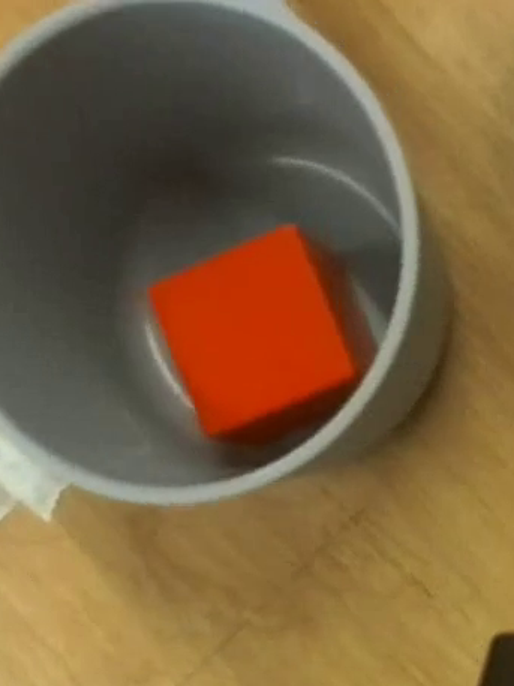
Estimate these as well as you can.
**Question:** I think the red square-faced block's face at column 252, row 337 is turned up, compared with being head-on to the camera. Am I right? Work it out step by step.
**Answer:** Normal (right, down, forward): [-0.39, -0.15, -0.91]
Result: Yes.

